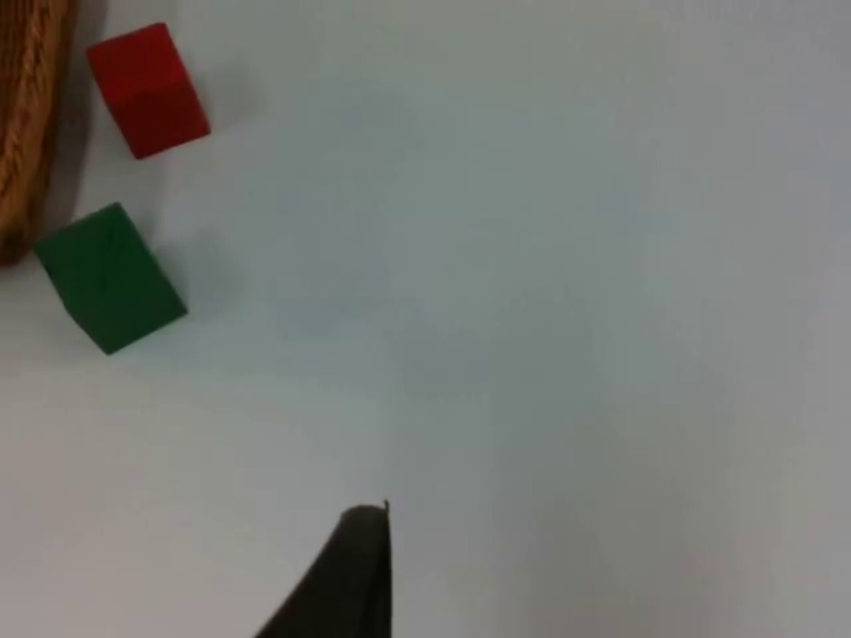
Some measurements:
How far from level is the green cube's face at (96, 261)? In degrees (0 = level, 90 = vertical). 3°
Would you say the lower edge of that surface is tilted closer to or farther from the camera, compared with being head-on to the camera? closer
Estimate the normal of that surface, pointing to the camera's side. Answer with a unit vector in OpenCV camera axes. x=0.00, y=-0.41, z=-0.91
